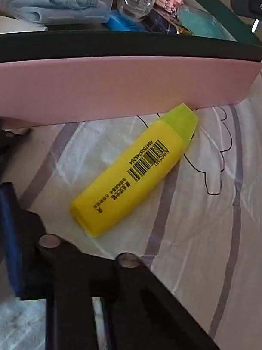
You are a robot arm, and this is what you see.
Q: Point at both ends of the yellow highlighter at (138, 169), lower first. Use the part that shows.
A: (79, 224) and (190, 108)
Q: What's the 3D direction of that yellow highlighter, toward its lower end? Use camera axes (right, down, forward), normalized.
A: [-0.62, 0.58, -0.52]
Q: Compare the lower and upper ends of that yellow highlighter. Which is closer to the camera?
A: lower
